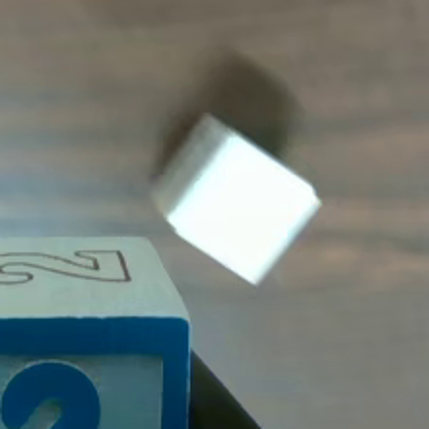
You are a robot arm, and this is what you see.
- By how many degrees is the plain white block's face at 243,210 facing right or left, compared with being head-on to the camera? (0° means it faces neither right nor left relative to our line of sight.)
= 17 degrees right
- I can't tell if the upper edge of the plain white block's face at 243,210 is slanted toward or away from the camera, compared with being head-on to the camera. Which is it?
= toward
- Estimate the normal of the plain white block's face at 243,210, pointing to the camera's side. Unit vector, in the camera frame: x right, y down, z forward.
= [0.23, 0.33, -0.92]
